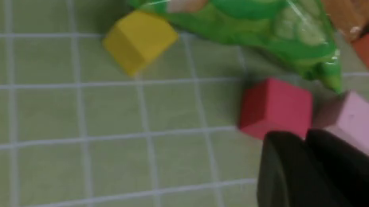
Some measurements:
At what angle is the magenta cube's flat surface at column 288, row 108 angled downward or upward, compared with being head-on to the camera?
up by 17 deg
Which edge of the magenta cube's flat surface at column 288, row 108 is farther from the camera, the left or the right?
right
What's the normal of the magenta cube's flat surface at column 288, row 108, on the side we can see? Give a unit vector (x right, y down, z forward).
(0.44, -0.24, -0.87)
